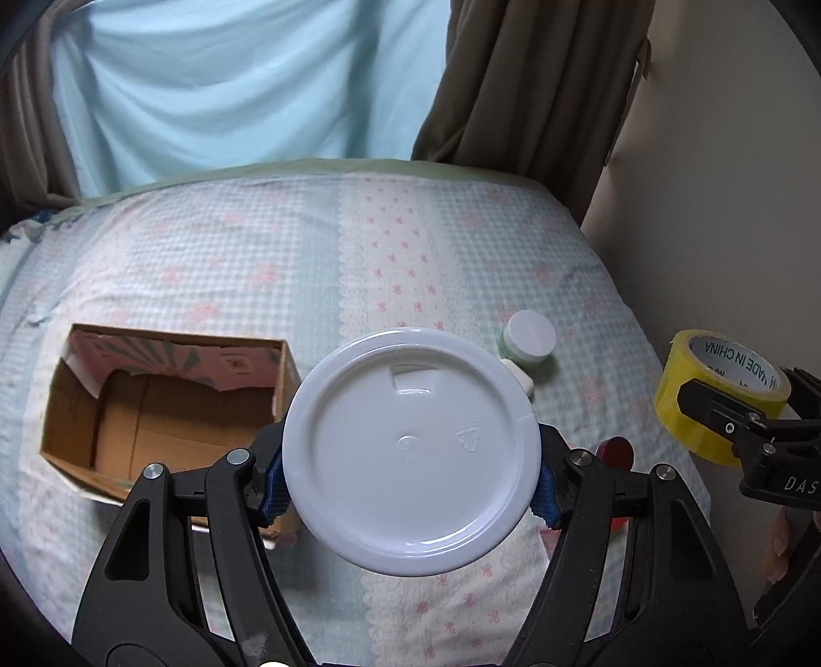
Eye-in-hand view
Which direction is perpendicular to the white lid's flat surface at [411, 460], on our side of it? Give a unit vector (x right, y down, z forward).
[0.00, -0.33, -0.94]
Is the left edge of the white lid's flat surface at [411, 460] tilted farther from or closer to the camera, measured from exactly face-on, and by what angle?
0 degrees
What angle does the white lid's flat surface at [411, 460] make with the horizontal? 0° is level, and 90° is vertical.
15 degrees
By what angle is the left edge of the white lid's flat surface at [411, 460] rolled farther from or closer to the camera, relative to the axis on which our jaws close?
Farther by 1 degree
